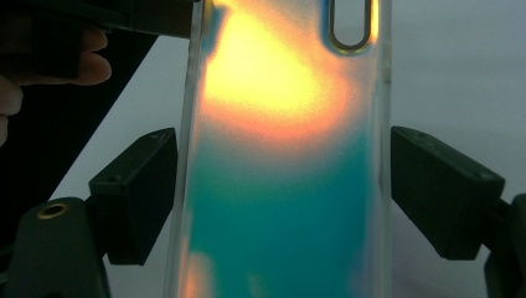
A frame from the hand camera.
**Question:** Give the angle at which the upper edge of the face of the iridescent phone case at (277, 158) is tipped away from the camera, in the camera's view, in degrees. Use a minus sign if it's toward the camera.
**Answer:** 4

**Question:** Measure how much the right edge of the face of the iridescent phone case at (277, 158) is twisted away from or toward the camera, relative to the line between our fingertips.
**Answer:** 2 degrees toward the camera.

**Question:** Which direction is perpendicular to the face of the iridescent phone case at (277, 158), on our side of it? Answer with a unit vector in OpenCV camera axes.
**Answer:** x=-0.03, y=-0.11, z=-0.99

